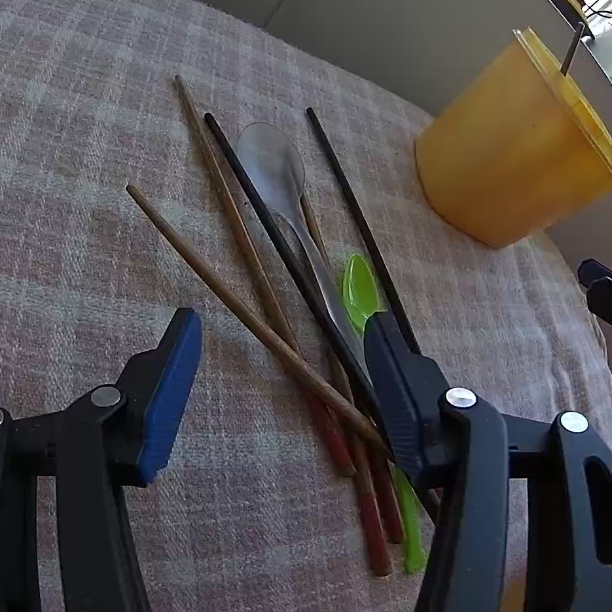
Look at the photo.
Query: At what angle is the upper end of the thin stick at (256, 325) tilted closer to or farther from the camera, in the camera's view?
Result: Closer to the camera by 8°
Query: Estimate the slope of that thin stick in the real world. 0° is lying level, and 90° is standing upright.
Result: 3°
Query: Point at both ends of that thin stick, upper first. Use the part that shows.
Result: (127, 185) and (394, 454)
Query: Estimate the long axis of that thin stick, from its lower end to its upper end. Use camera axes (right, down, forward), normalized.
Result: x=-0.69, y=-0.71, z=-0.16
